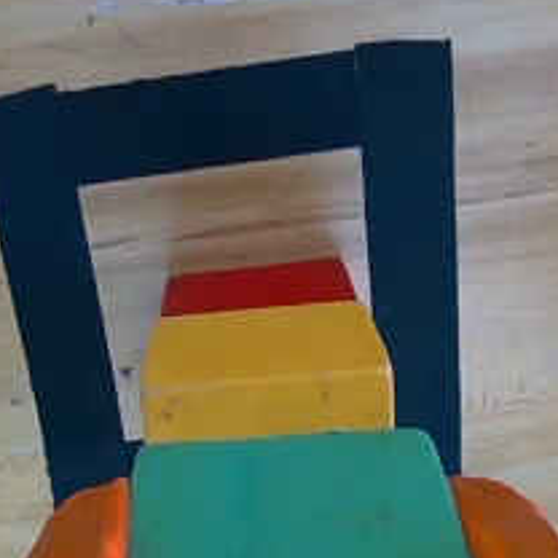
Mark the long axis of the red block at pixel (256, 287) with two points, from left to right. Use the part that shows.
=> (160, 298) and (353, 276)
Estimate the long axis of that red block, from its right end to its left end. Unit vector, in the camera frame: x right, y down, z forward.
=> x=-0.99, y=0.11, z=0.01
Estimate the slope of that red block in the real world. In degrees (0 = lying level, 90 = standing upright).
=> 1 degree
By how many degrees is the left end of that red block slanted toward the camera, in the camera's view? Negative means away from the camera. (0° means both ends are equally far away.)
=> -2
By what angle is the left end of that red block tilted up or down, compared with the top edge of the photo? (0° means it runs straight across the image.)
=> 6 degrees down
